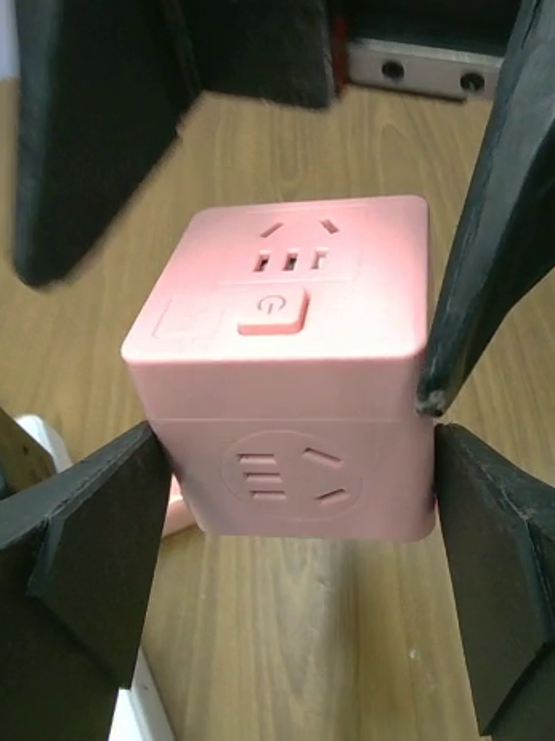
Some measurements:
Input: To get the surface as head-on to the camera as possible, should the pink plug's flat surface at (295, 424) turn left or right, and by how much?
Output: turn it right by 13 deg
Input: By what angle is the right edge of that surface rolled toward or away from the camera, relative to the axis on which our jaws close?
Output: toward the camera by 8 deg
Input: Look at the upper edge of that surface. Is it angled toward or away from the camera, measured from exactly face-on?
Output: toward the camera
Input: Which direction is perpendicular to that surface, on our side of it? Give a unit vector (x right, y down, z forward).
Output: x=-0.19, y=0.62, z=-0.76
